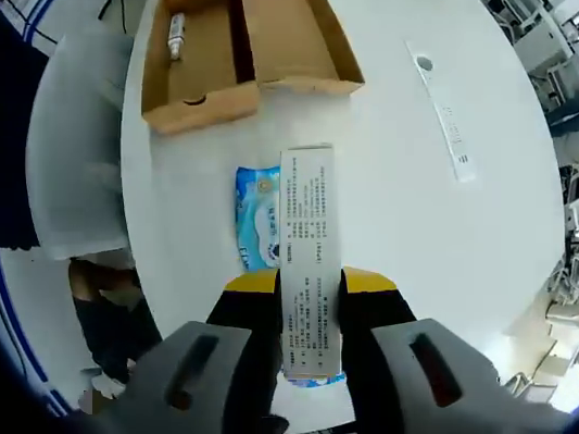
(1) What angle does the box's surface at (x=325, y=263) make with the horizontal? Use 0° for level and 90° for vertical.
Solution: 14 degrees
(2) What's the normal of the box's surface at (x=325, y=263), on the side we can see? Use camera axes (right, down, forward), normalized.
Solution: (-0.15, -0.13, -0.98)
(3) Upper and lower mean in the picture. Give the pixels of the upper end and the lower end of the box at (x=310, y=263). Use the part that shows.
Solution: (x=310, y=146) and (x=311, y=378)
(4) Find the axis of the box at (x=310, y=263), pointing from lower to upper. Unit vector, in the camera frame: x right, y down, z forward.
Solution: (0.02, -0.99, 0.13)
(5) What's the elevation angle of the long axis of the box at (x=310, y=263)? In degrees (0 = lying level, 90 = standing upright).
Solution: 9 degrees
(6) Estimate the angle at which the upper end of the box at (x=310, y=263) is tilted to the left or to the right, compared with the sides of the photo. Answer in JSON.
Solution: {"direction": "none", "degrees": 0}
